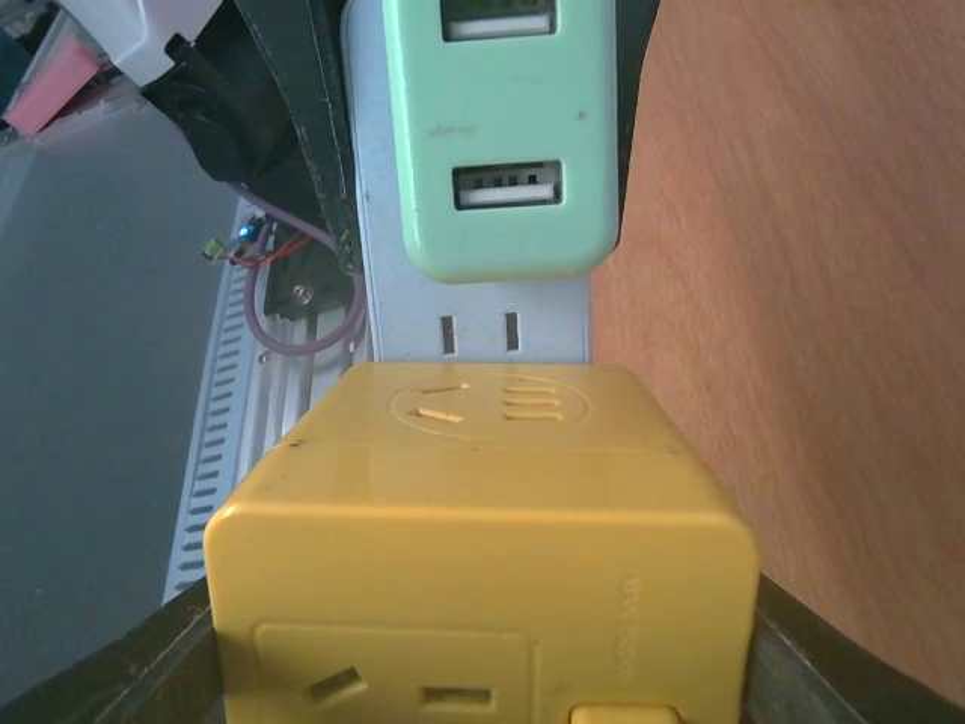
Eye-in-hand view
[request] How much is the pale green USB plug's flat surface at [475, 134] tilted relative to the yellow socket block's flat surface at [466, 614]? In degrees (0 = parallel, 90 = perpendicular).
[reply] 2 degrees
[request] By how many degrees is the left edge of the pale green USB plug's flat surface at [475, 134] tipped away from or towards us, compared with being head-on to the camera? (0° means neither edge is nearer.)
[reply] away from us by 4 degrees
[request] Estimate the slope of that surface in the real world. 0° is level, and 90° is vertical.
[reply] 45 degrees
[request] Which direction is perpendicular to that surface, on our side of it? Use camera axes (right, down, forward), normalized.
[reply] (-0.06, 0.25, -0.97)
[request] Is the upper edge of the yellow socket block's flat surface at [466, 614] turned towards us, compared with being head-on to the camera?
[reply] yes
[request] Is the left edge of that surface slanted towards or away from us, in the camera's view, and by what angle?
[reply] away from us by 3 degrees
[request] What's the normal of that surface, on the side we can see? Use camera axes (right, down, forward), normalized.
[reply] (-0.02, 0.25, -0.97)
